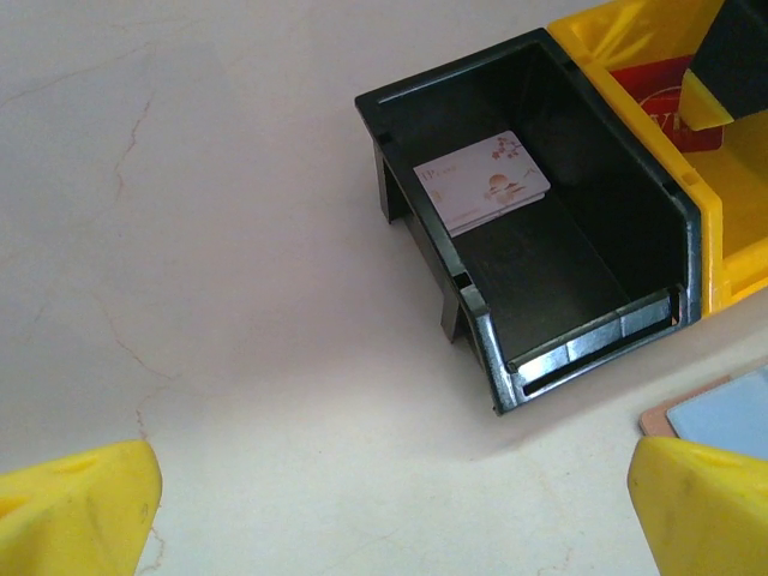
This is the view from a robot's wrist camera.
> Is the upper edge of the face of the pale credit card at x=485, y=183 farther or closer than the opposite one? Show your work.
Normal (right, down, forward): x=-0.05, y=-0.34, z=-0.94
Result: Farther.
